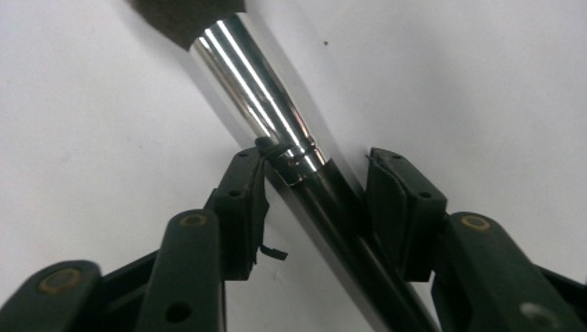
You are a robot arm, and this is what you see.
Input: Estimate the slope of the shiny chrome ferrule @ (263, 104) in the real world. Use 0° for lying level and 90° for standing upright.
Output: 2 deg
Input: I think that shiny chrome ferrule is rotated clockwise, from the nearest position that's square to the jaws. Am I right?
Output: no
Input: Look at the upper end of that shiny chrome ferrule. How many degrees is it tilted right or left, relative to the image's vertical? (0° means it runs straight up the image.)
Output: left by 32 deg
